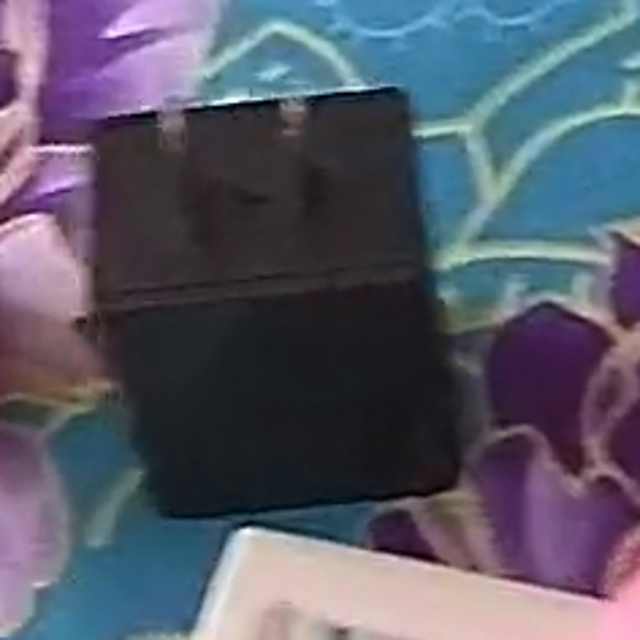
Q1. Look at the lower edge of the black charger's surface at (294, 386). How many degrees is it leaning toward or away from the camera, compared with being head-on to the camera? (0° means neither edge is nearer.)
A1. Away from the camera by 57 deg

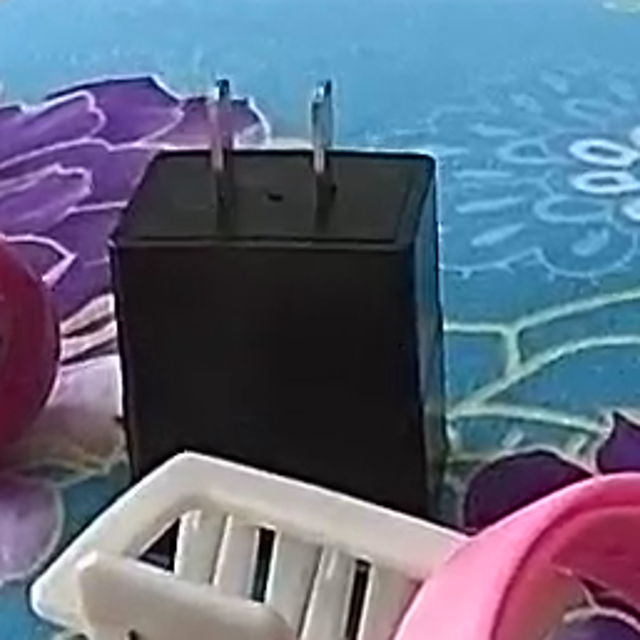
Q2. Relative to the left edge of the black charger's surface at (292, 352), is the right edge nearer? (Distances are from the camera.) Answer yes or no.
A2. Yes

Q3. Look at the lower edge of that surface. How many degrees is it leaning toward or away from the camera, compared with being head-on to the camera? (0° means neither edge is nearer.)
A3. Away from the camera by 31 deg

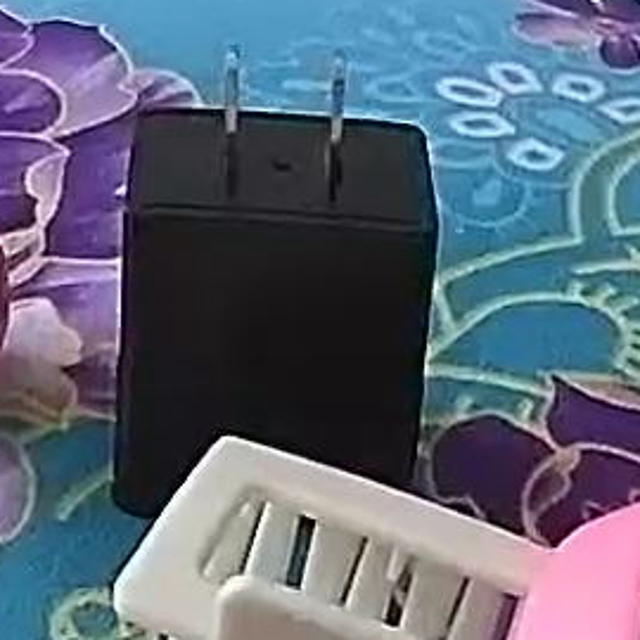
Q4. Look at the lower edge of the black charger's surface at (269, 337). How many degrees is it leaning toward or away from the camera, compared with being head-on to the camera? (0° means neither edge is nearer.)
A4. Away from the camera by 34 deg

